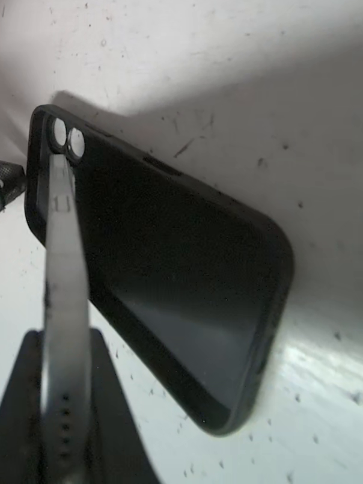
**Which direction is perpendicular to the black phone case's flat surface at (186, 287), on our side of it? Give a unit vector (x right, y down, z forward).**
(-0.66, 0.22, -0.71)

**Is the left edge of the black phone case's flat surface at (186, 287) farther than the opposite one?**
yes

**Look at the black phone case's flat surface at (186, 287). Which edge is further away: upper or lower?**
the lower edge

